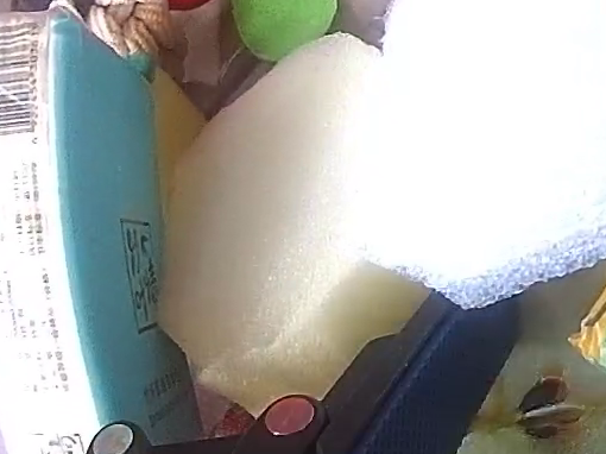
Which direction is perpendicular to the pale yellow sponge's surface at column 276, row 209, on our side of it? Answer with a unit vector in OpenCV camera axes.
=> [-0.57, -0.48, -0.67]
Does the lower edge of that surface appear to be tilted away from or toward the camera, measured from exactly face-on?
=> toward
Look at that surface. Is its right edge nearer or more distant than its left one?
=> nearer
